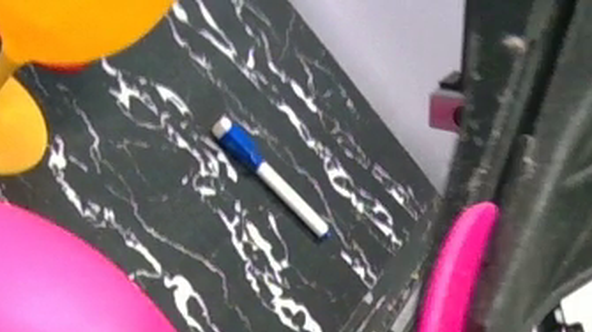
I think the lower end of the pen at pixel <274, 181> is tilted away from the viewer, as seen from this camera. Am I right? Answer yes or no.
Yes
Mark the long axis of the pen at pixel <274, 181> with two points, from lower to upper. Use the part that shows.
<328, 237> and <217, 122>
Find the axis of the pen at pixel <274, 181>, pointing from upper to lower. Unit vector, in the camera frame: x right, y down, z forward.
[0.69, 0.71, 0.16]
